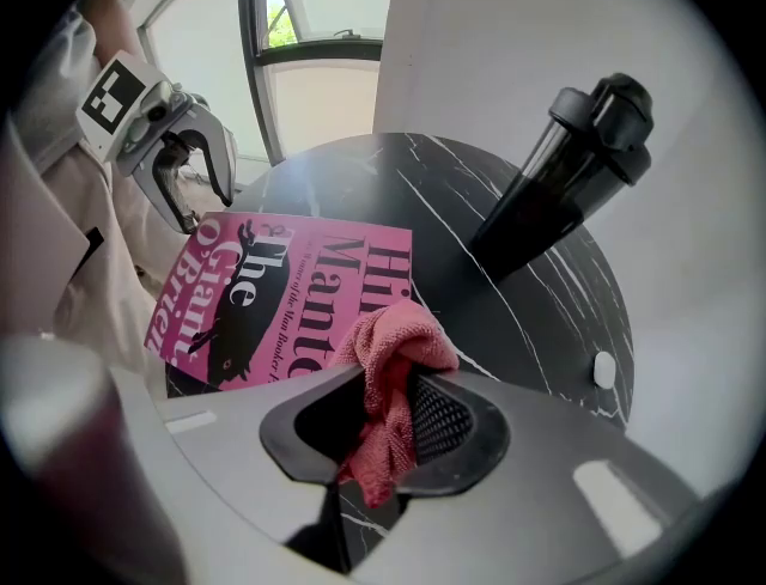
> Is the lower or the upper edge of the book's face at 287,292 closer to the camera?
lower
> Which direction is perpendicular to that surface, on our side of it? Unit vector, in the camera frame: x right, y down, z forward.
[0.11, -0.36, -0.93]
